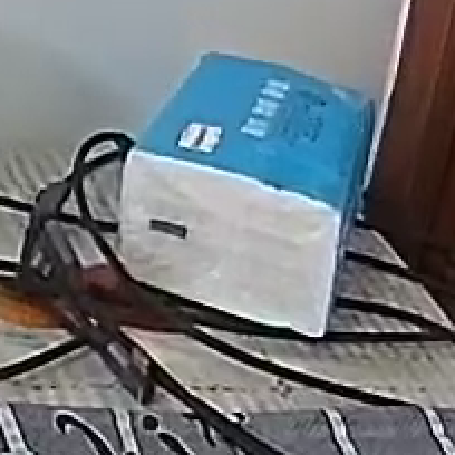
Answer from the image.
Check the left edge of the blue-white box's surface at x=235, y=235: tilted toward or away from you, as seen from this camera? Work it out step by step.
Normal (right, down, forward): (-0.19, 0.33, -0.92)
Result: away
